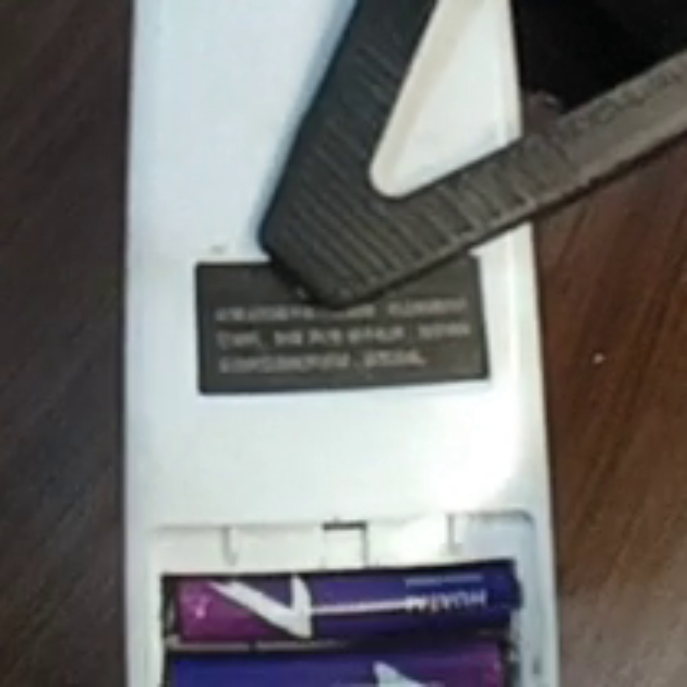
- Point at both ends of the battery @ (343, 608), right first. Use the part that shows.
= (518, 590) and (167, 615)
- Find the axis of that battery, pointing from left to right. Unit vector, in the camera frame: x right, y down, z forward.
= (0.99, -0.04, 0.13)
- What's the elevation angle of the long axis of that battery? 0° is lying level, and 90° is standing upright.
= 9°
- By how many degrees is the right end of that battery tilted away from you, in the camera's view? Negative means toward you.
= 7
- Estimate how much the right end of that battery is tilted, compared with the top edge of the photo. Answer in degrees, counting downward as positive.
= -4
